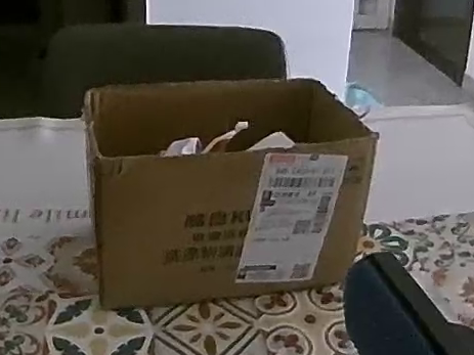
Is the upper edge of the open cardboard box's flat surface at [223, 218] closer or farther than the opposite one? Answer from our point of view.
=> Closer.
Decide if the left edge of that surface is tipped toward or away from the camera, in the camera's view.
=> Toward.
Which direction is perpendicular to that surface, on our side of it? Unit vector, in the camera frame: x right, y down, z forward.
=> [0.26, 0.49, -0.83]
